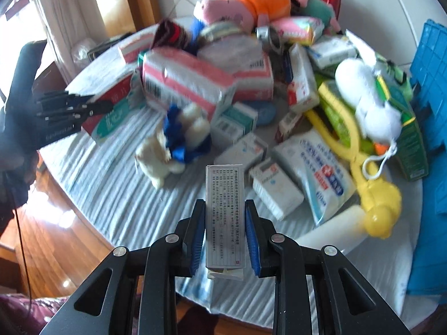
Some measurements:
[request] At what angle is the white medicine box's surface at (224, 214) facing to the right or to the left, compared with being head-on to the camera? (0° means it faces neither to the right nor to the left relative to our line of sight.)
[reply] 7 degrees left
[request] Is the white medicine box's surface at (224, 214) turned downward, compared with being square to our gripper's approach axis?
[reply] no
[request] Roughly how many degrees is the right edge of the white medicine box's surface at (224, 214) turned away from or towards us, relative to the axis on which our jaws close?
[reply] 7 degrees towards
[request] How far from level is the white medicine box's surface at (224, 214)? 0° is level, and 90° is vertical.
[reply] 12 degrees
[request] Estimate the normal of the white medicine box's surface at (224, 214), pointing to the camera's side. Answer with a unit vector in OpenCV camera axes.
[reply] [-0.13, -0.29, -0.95]
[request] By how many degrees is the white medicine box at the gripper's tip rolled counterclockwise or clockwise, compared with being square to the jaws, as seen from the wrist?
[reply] 1 degree CCW
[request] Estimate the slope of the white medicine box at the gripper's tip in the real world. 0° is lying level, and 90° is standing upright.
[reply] 10 degrees
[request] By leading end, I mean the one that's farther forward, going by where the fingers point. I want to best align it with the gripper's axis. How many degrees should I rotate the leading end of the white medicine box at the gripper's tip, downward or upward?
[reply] turn it 55 degrees down
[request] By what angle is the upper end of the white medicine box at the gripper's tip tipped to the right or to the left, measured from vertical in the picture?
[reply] 1 degree left
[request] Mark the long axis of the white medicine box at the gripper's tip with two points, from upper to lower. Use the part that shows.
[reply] (224, 165) and (225, 280)
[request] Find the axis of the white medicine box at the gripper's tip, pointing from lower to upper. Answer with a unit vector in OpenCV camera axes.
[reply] [-0.01, -0.95, 0.30]
